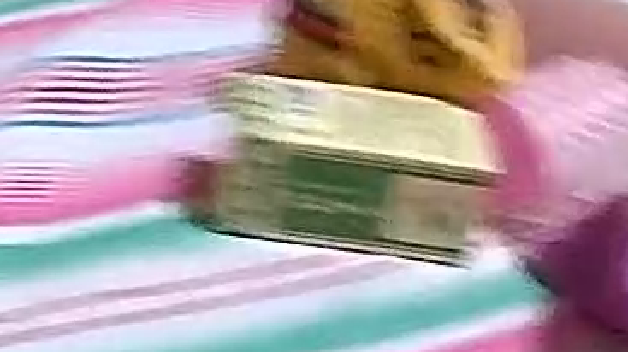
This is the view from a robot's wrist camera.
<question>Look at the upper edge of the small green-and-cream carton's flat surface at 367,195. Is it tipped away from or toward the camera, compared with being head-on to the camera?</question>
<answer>toward</answer>
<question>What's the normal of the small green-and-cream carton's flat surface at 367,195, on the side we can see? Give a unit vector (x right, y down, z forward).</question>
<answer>x=0.05, y=0.52, z=-0.85</answer>
